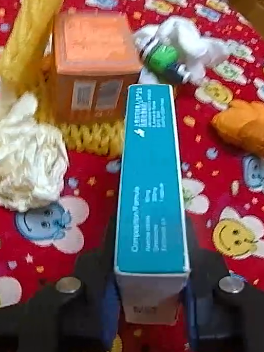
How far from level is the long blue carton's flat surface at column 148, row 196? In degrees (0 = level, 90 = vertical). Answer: 18°
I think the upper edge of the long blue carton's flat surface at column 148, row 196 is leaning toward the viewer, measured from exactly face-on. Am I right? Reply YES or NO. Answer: NO
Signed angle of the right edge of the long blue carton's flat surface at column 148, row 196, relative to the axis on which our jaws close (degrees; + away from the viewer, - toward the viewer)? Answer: -1
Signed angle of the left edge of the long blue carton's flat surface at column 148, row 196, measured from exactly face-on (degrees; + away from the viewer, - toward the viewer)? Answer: 1
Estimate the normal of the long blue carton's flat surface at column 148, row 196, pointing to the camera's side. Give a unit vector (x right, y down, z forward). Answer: [-0.05, -0.65, -0.76]
